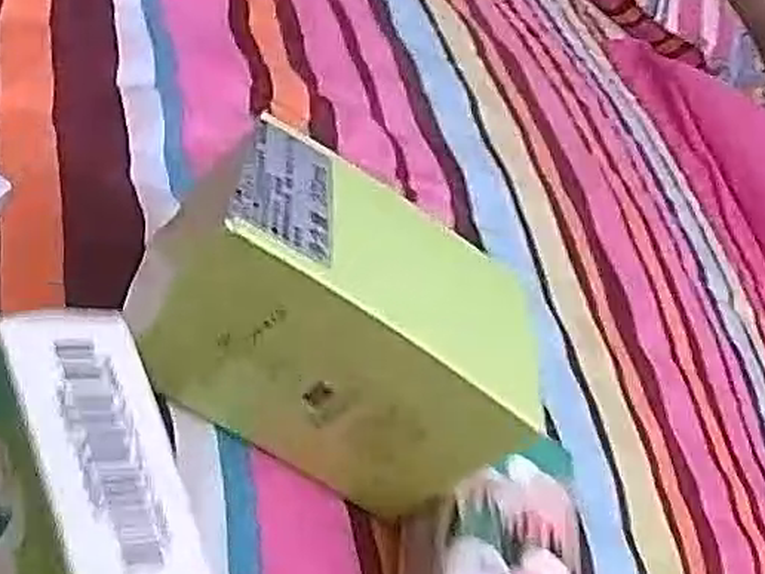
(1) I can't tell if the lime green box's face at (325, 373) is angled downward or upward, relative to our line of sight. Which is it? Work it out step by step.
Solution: Normal (right, down, forward): x=-0.02, y=0.65, z=-0.76
Result: down
